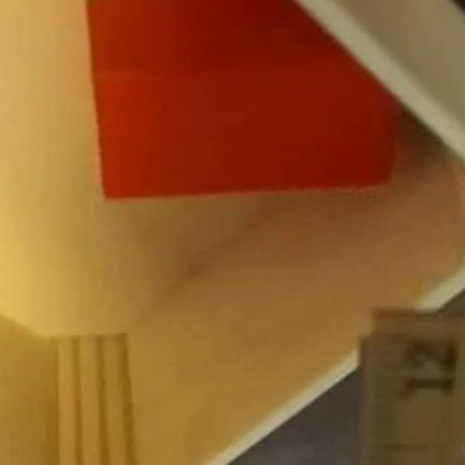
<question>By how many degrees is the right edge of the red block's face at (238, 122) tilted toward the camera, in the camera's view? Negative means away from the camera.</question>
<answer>-7</answer>
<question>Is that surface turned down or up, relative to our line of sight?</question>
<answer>Down.</answer>
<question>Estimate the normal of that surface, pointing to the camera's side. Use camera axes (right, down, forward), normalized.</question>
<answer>(0.10, 0.59, -0.81)</answer>
